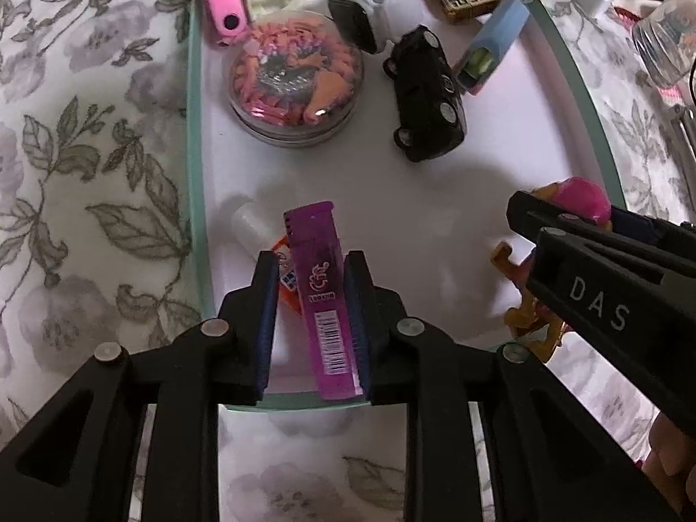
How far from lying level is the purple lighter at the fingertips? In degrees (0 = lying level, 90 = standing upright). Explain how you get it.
Ends: upper <305, 205>; lower <341, 400>
Axis, lower to upper (right, down, forward): x=-0.19, y=-0.98, z=0.08
Up: x=0.12, y=-0.06, z=-0.99
Result: 2 degrees.
